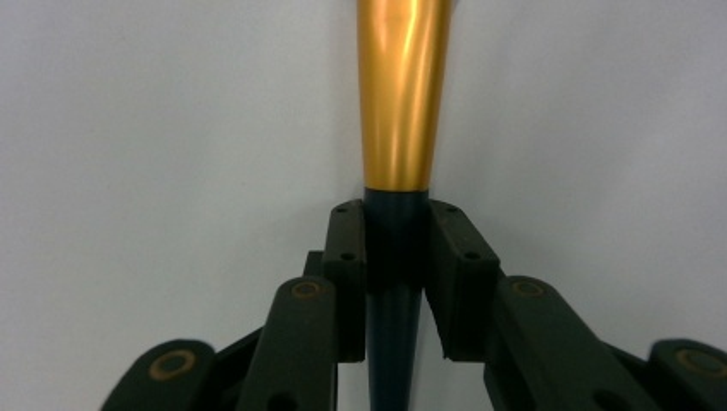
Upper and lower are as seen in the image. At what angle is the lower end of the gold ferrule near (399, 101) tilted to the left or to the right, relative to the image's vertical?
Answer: 1° left
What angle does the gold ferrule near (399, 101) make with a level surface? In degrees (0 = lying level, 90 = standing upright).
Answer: 5°
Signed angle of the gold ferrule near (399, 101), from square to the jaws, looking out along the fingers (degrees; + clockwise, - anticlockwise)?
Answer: 0
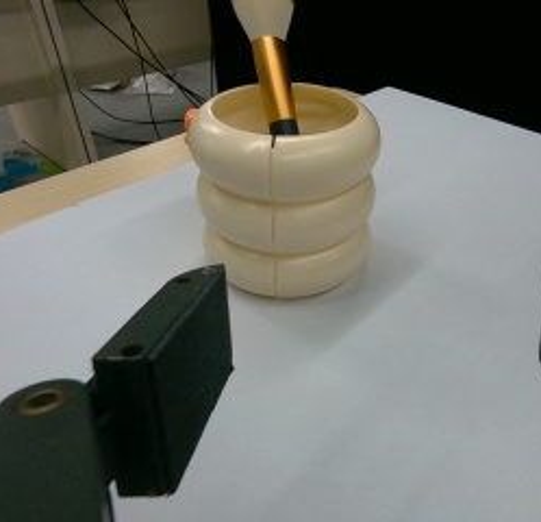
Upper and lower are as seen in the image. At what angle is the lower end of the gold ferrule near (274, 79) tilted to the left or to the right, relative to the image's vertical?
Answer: 10° right
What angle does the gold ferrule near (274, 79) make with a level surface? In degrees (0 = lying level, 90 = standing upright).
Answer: 48°
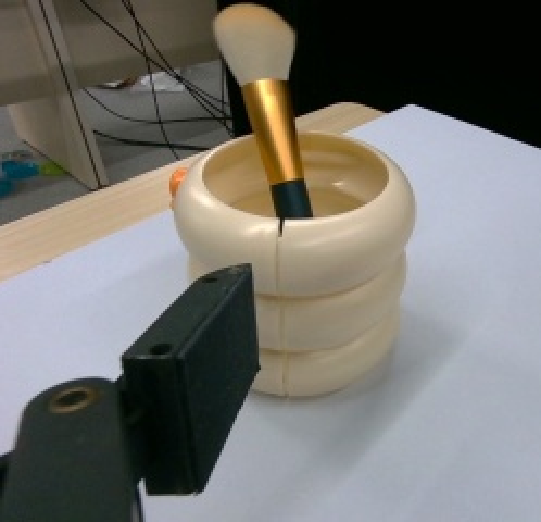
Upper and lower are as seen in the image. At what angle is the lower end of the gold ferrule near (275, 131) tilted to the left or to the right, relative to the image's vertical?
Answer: 13° right
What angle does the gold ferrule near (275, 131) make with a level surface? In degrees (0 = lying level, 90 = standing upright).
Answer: 56°
